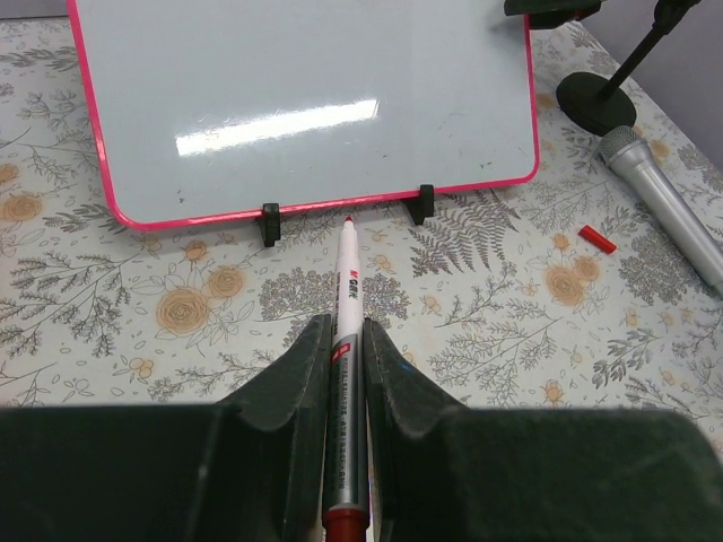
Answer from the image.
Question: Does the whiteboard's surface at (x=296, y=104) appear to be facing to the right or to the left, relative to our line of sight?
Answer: to the right

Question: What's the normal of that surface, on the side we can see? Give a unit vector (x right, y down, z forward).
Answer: [0.39, 0.05, -0.92]

